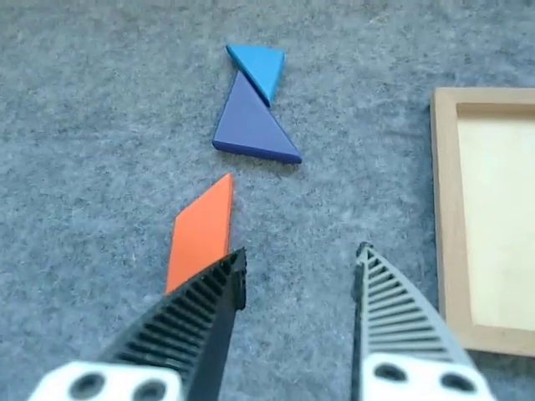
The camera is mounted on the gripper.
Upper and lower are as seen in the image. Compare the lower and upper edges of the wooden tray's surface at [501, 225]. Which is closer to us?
Lower.
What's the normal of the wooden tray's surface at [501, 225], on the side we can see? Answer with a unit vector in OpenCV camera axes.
(-0.15, -0.38, -0.91)
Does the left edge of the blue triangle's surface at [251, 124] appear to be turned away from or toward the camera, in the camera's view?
Away.
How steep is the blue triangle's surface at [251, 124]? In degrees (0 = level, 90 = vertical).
0°.
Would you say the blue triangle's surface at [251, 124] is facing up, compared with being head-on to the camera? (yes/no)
Yes.
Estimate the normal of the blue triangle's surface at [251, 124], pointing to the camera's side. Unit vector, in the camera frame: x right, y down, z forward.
(-0.15, -0.38, -0.91)
